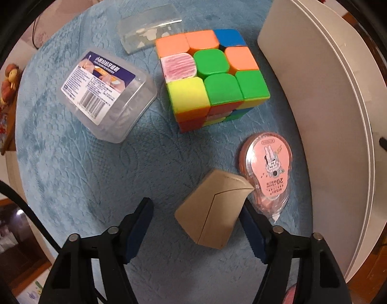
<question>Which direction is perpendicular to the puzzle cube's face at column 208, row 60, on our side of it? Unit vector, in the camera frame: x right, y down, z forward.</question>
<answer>(0.04, -0.01, -1.00)</answer>
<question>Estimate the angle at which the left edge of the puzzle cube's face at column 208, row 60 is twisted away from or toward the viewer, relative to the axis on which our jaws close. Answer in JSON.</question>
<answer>{"direction": "toward", "degrees": 2}</answer>
